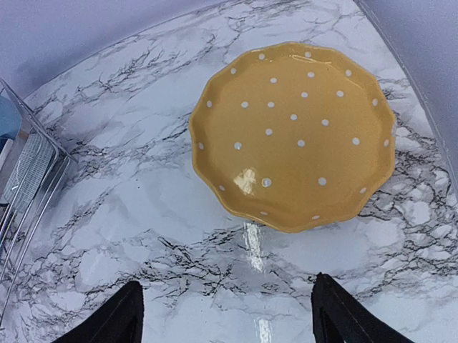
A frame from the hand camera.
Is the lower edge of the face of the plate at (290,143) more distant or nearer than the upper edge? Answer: Nearer.
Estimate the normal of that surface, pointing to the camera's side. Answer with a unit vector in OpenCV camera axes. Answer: (-0.24, -0.29, -0.92)
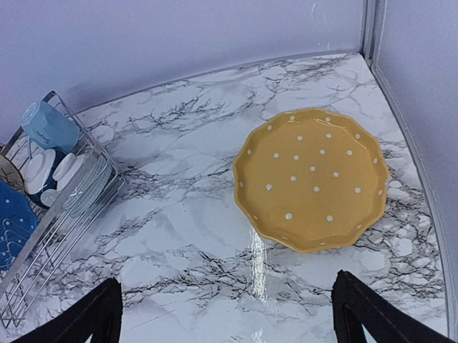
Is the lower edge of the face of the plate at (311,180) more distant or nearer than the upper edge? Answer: Nearer.
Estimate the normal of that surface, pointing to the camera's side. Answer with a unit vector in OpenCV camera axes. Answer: (-0.25, -0.45, -0.86)
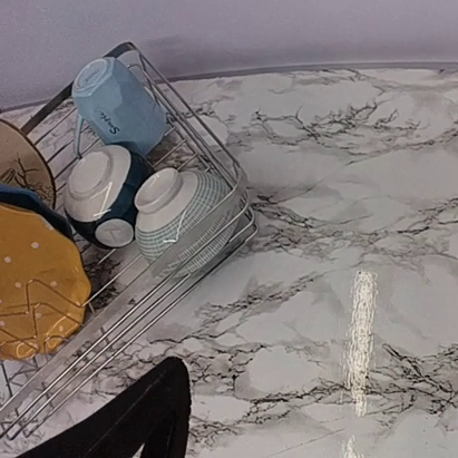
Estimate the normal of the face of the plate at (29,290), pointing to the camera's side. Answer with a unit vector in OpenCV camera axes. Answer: (0.48, 0.49, -0.73)
